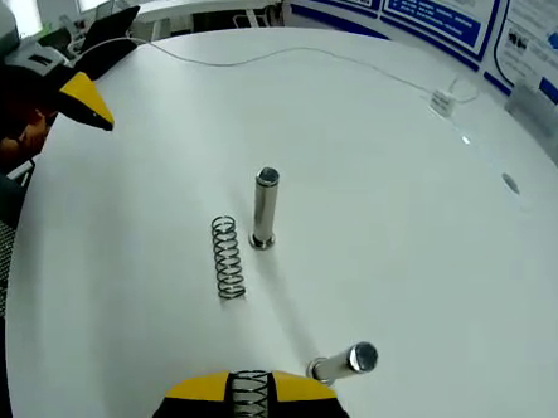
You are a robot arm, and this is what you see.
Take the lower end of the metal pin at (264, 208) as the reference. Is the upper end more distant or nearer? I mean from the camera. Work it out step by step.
Ends: upper (267, 167); lower (261, 250)
Axis, lower to upper (right, down, forward): [0.09, -0.63, -0.77]
Result: Nearer.
